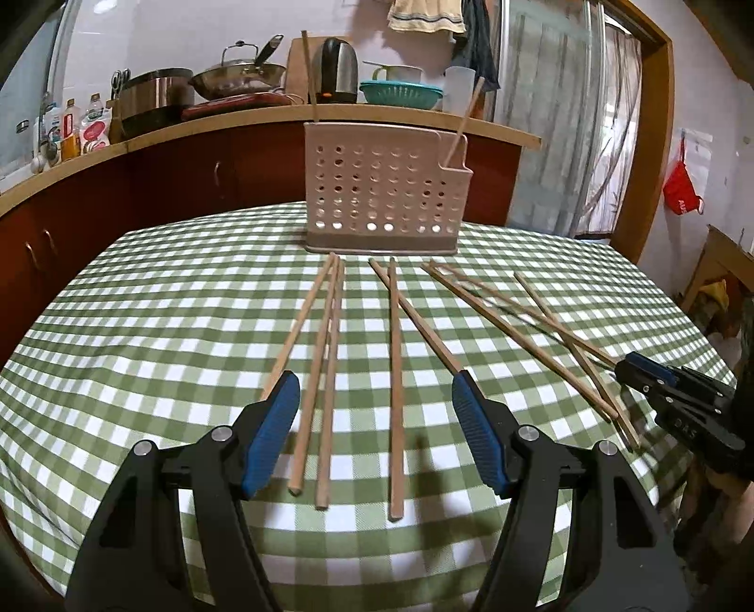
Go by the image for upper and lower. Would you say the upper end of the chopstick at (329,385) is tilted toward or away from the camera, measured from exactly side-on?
Away
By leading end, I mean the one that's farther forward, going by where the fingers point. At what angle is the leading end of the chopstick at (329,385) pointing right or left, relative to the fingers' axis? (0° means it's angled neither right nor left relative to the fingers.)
2° left
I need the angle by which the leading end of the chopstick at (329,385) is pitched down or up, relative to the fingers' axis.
21° up
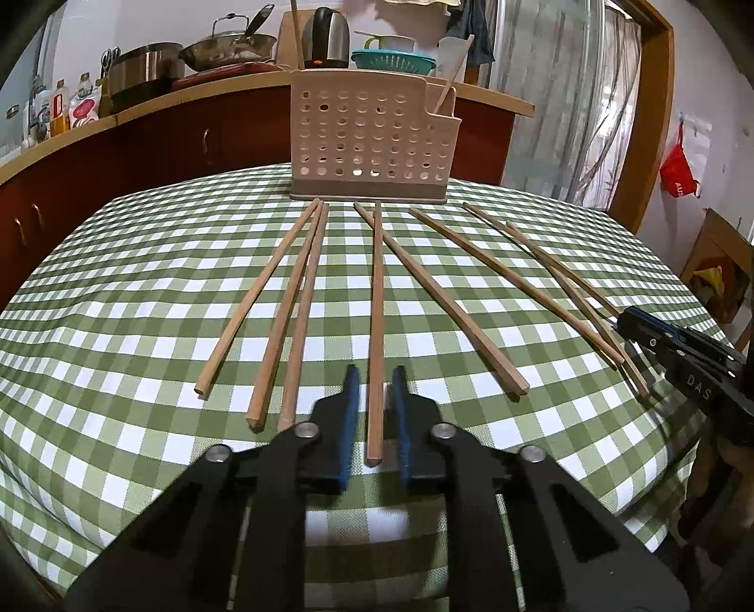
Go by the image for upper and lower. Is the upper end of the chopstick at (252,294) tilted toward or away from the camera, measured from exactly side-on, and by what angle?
53° away
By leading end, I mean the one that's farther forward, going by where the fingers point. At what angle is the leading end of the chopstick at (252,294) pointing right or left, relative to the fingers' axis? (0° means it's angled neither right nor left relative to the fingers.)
5° right
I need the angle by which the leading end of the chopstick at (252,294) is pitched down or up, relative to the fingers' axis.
24° up
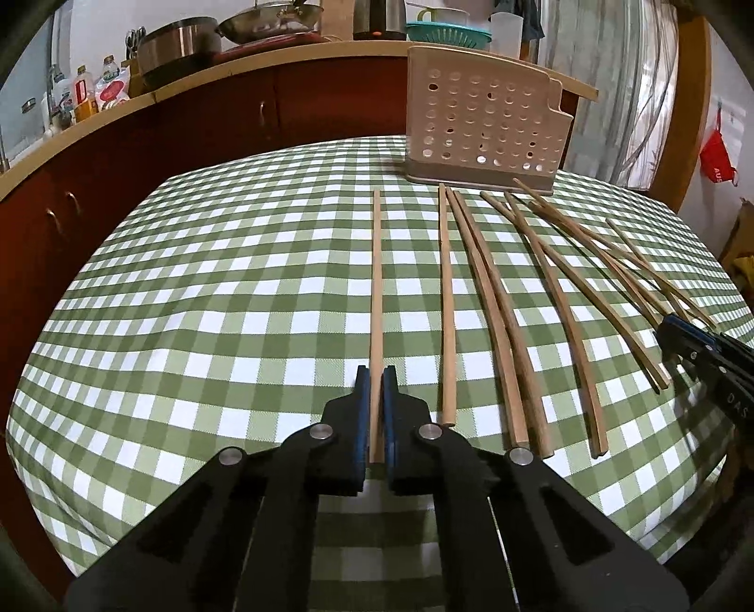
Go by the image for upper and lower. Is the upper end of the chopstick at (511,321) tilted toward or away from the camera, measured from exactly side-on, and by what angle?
45° away
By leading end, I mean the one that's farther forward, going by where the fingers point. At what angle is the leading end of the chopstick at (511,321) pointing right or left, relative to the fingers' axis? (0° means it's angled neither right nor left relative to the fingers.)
2° right
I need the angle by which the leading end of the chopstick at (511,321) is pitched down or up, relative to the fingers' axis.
32° up
